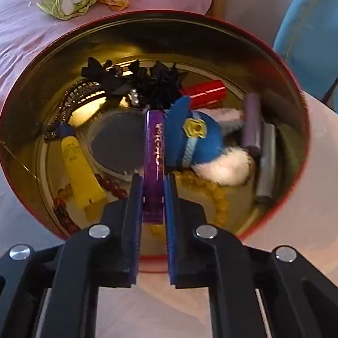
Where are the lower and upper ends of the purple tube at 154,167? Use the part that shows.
151,223 and 156,110
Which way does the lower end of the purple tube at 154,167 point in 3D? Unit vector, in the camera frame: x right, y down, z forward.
[0.00, 0.86, -0.51]
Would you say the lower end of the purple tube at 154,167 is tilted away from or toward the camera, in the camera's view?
Toward
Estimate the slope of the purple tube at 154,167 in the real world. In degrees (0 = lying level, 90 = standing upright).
5°
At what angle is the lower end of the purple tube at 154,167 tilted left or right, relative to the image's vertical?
2° left
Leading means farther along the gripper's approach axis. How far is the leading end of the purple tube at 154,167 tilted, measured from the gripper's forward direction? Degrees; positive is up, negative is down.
33
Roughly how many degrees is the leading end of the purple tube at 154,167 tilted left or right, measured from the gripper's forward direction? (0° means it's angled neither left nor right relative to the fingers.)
2° right
